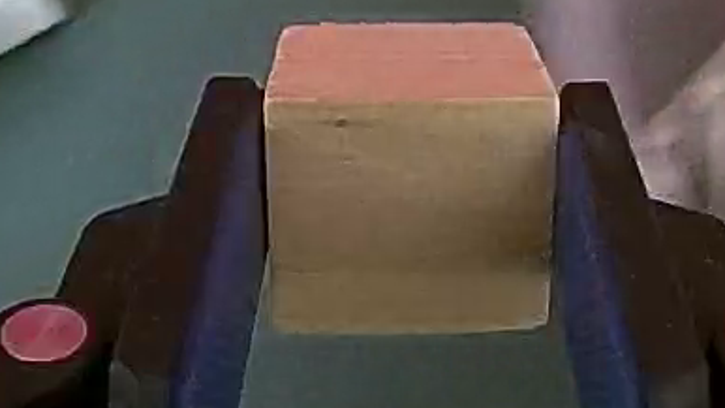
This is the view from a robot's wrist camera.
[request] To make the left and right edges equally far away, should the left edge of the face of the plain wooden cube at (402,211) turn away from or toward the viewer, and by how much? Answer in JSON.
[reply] {"turn": "none", "degrees": 0}
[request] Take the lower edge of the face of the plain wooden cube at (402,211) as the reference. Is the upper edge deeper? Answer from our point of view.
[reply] nope
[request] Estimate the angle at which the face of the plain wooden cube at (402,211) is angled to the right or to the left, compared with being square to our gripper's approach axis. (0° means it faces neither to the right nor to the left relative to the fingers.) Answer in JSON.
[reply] {"direction": "none", "degrees": 0}
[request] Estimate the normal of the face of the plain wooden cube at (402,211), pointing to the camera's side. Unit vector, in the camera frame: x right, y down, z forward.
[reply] x=-0.04, y=0.49, z=-0.87
